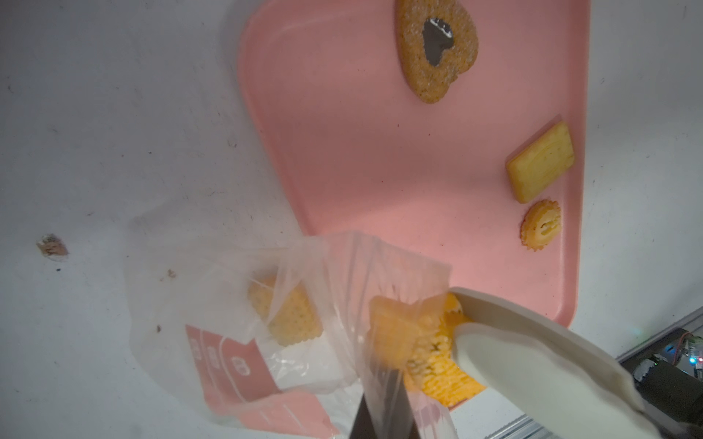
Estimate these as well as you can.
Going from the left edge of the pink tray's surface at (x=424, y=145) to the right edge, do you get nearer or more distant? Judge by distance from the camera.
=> More distant
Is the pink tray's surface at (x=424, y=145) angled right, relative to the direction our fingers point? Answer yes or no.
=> Yes
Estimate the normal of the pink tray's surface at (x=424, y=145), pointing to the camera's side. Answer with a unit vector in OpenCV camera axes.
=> x=0.23, y=0.26, z=-0.94
